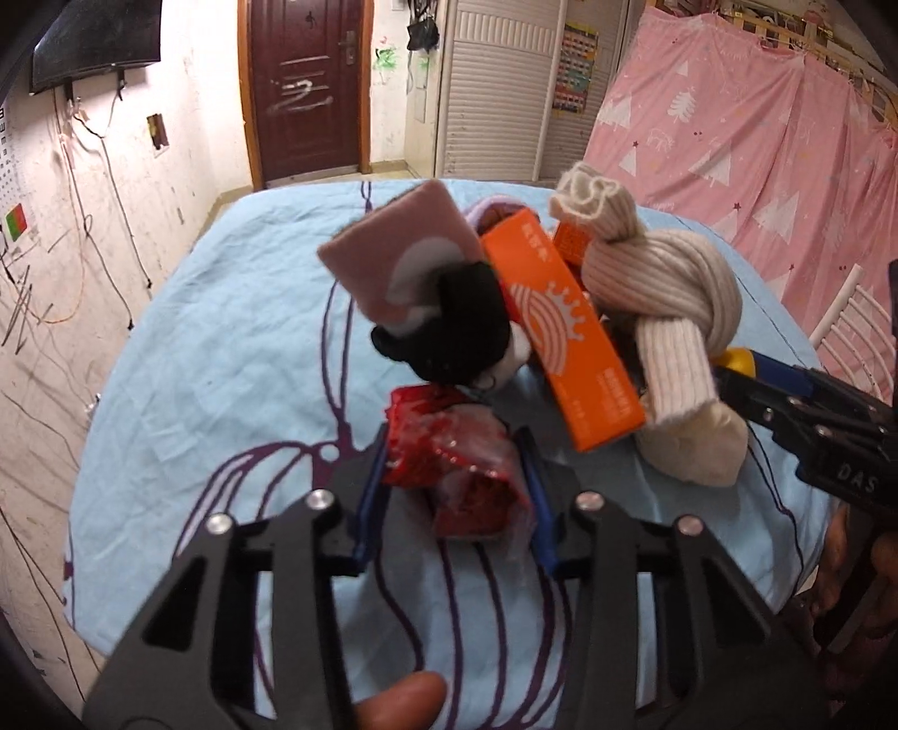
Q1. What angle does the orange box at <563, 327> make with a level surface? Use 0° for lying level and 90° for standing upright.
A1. 13°

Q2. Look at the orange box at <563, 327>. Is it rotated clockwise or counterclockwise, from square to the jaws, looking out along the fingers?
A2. Counterclockwise

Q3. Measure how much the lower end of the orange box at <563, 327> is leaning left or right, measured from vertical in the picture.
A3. Right by 28°

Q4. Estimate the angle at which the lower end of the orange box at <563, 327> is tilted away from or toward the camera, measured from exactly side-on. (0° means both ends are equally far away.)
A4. Toward the camera by 25°

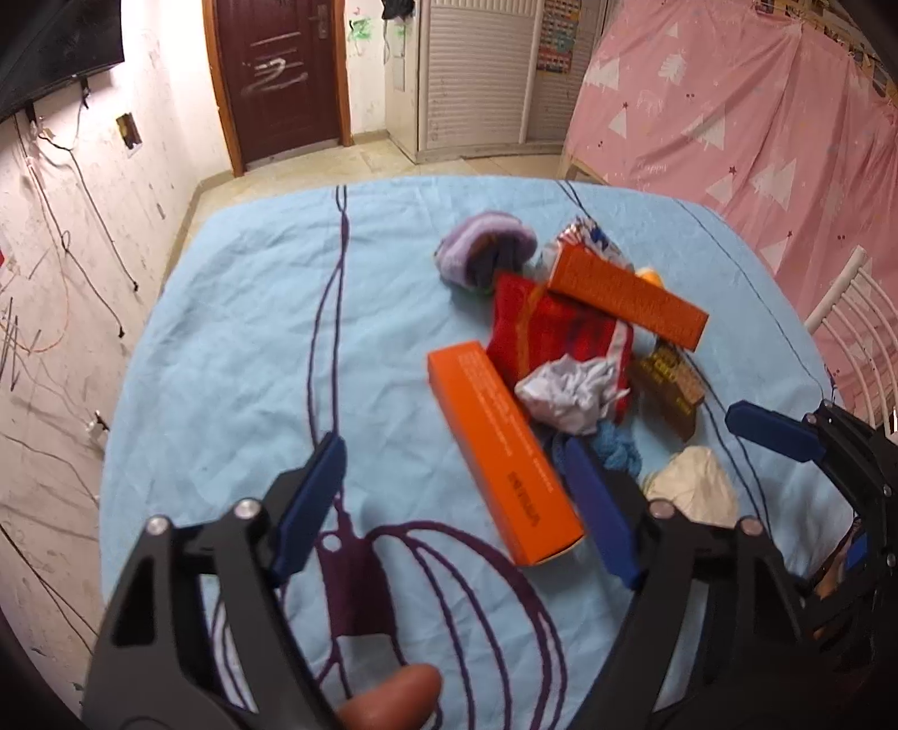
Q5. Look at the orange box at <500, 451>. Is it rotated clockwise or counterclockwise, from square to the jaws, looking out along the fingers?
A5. Counterclockwise

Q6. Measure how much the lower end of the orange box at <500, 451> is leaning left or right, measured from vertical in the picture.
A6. Right by 27°

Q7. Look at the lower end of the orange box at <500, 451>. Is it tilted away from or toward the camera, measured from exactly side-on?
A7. Toward the camera

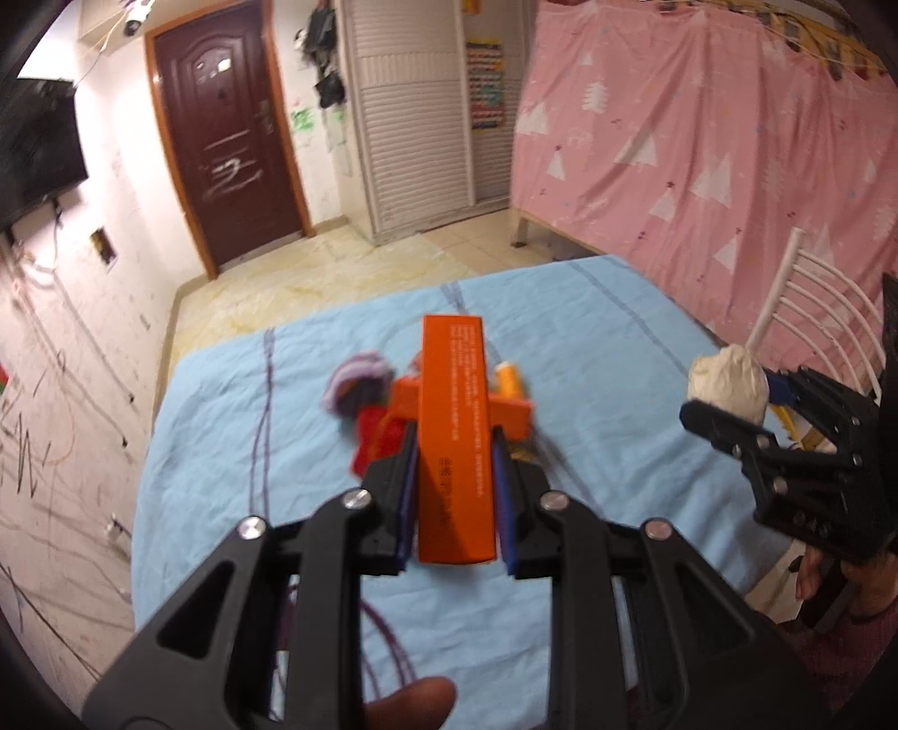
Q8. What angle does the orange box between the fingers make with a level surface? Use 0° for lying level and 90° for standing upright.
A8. 15°

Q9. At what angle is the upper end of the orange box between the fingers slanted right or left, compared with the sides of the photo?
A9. Left by 1°

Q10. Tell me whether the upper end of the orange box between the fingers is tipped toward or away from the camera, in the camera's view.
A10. Away from the camera

